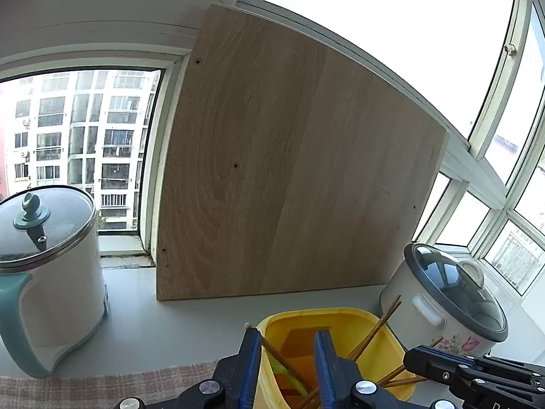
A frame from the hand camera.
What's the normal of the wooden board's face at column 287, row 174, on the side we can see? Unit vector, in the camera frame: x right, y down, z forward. x=0.42, y=0.32, z=-0.85
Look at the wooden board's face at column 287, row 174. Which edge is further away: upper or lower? the lower edge
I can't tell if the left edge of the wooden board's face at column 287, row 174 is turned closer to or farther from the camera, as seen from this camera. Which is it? closer to the camera
